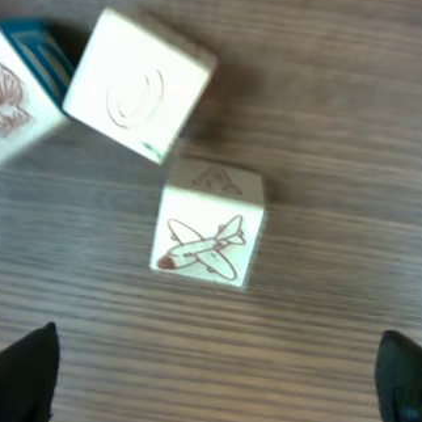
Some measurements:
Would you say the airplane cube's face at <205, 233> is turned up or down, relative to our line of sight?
down
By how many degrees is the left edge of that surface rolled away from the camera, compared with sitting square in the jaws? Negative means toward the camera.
2
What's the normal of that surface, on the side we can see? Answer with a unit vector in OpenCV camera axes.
x=-0.06, y=0.44, z=-0.90
